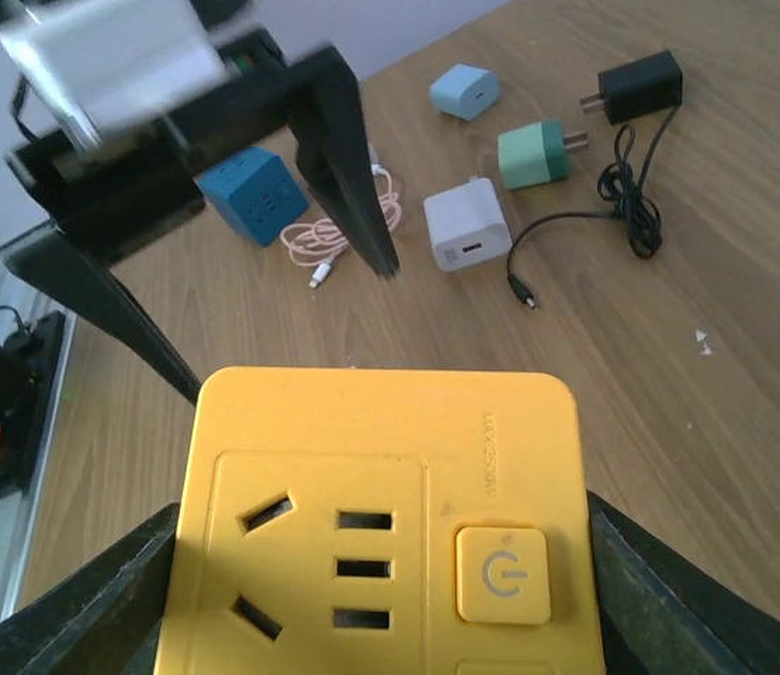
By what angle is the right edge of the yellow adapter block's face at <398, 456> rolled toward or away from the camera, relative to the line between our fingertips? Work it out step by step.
Normal (right, down, forward): (0.00, -0.36, -0.93)
Line between the fingertips: (1.00, -0.01, 0.02)
Result: Toward by 1 degree.
